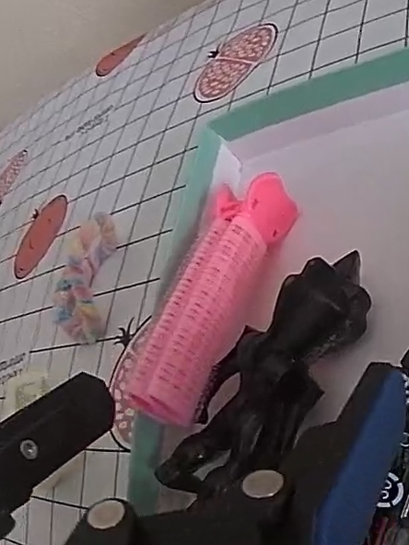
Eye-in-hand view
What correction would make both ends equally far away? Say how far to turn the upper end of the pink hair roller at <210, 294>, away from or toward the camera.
turn it 32° toward the camera

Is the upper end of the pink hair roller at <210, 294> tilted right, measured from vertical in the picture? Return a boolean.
true

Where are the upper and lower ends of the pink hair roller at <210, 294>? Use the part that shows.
<274, 174> and <155, 418>

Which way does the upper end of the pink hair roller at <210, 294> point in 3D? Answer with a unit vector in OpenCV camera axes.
x=0.42, y=-0.74, z=0.52

